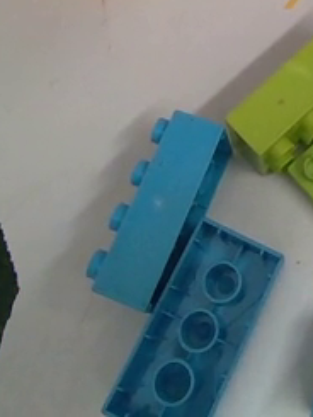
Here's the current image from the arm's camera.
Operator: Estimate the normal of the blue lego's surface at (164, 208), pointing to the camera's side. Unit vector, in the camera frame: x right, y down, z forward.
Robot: (-0.23, -0.19, -0.95)
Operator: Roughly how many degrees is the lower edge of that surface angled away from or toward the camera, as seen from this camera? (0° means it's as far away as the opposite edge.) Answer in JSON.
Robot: {"direction": "toward", "degrees": 11}
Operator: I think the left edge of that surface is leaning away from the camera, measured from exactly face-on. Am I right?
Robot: yep
